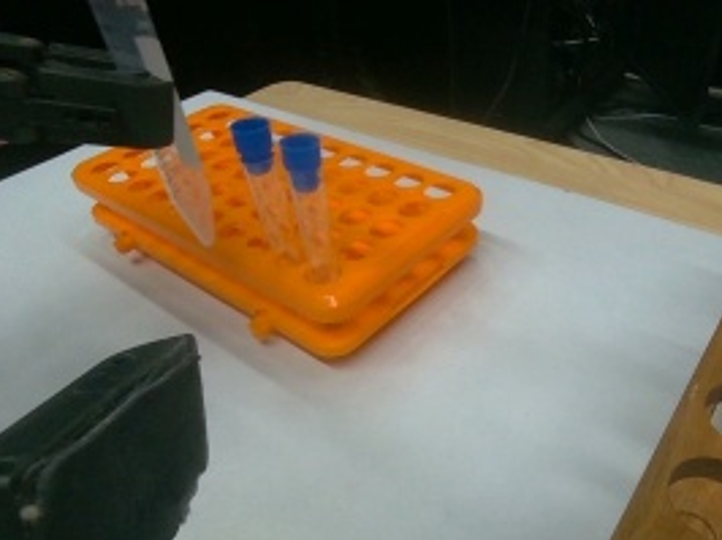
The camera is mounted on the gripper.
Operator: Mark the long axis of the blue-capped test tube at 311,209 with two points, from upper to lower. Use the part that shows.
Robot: 298,133 and 324,281
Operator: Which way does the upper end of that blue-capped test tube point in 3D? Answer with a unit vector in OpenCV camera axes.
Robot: [-0.09, -0.79, -0.61]
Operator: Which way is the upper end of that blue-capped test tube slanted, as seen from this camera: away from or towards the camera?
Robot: Towards.
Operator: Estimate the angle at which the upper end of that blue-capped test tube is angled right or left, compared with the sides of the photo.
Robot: 10 deg left.
